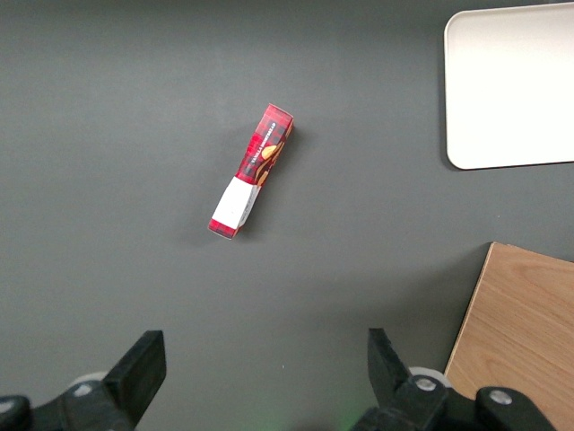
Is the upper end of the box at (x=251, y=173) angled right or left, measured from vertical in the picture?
Right.
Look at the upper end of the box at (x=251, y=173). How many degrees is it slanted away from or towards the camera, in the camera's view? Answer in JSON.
{"direction": "none", "degrees": 0}
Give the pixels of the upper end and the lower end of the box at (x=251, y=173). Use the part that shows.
(x=283, y=110) and (x=221, y=235)
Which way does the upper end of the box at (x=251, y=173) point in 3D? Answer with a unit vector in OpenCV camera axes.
(0.45, -0.89, -0.06)
